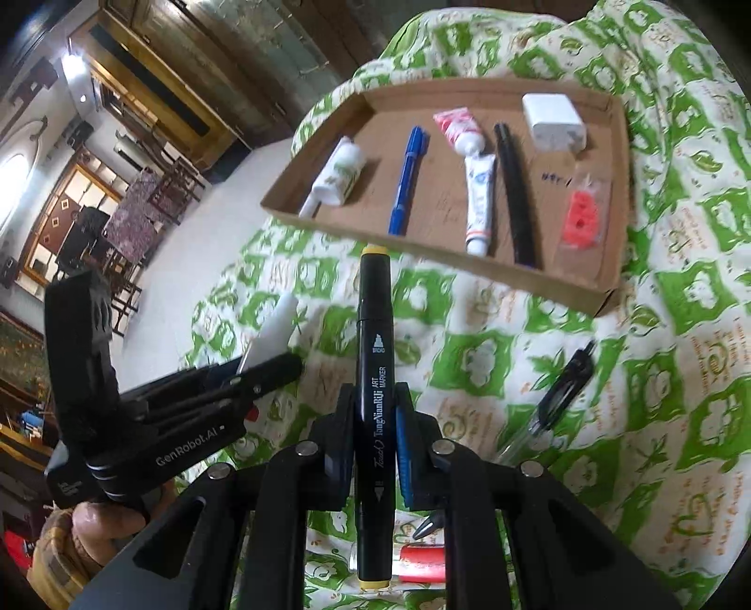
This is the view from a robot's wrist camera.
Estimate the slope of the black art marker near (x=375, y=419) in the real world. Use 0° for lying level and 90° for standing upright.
2 deg
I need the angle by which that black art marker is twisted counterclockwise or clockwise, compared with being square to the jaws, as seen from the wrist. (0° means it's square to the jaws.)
CCW by 1 deg
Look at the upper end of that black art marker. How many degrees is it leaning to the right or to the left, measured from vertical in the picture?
0 deg
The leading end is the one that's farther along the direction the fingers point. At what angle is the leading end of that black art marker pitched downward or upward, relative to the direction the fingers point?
Up by 50 deg
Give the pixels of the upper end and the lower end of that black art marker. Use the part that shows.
(x=373, y=246) and (x=376, y=588)
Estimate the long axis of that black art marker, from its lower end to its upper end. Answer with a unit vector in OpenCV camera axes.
[-0.01, -0.89, 0.45]
